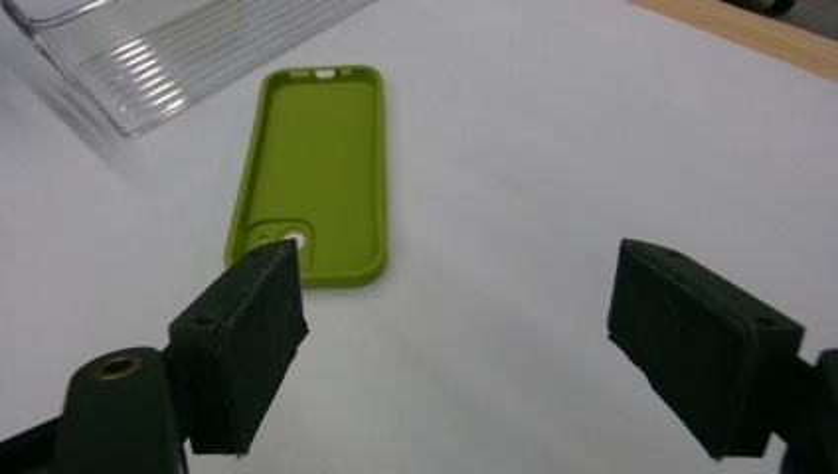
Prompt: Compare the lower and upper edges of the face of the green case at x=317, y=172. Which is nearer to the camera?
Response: lower

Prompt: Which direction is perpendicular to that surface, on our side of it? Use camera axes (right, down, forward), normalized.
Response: (-0.01, -0.53, -0.85)

